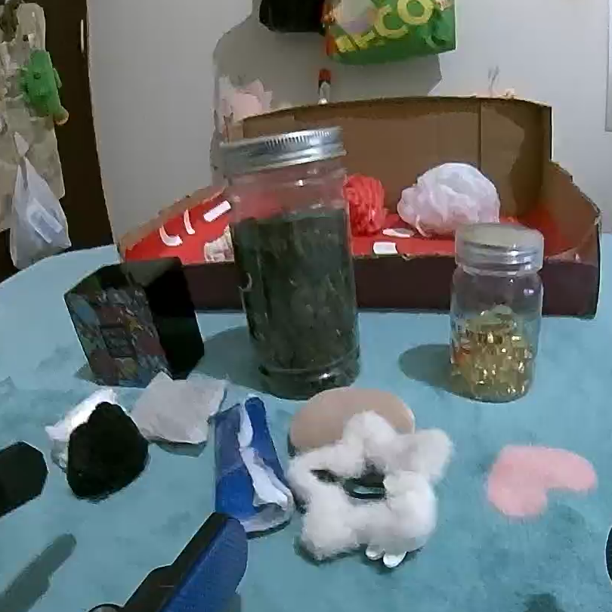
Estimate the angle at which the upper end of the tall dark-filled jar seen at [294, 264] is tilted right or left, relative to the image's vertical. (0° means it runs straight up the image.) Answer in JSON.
{"direction": "left", "degrees": 6}
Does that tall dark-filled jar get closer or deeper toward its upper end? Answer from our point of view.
closer
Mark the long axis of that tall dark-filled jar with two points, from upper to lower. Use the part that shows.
[283, 133] and [312, 396]
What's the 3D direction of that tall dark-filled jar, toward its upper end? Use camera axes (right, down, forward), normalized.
x=-0.12, y=-0.91, z=-0.39
